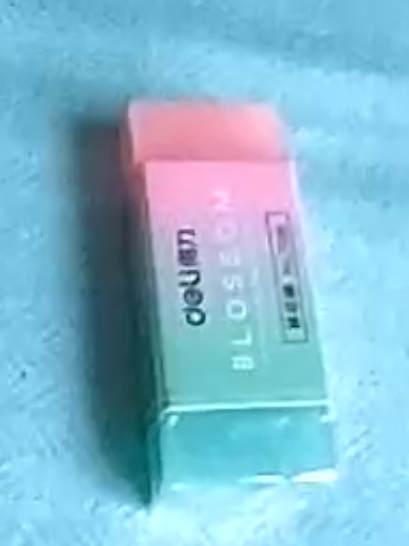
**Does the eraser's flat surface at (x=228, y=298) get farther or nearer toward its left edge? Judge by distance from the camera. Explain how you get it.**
Normal (right, down, forward): (0.22, -0.46, -0.86)
Result: Nearer

